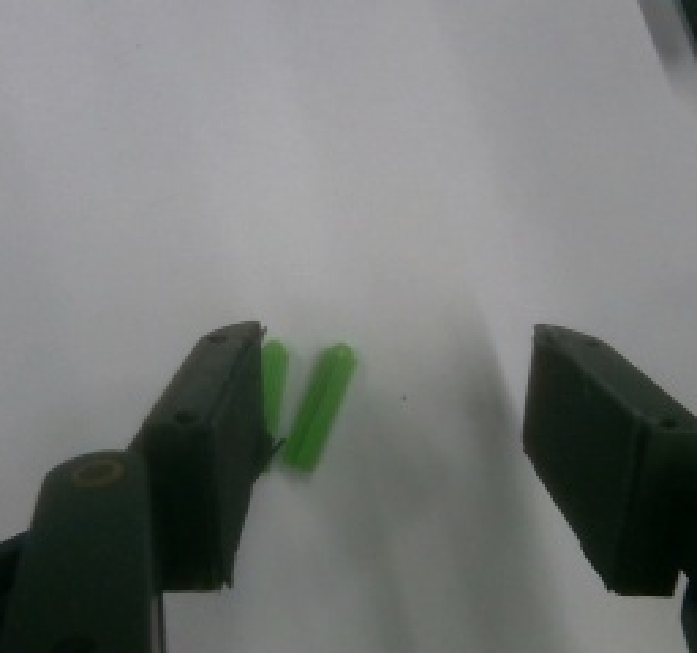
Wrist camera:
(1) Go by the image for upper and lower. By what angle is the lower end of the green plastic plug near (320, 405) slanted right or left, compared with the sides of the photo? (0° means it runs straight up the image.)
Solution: 22° left.
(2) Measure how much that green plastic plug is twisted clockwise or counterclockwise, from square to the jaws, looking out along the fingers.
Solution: 23° clockwise.
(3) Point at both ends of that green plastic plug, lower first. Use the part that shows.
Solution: (295, 467) and (345, 344)
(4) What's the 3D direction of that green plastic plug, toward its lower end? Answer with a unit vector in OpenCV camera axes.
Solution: (-0.37, 0.93, -0.06)
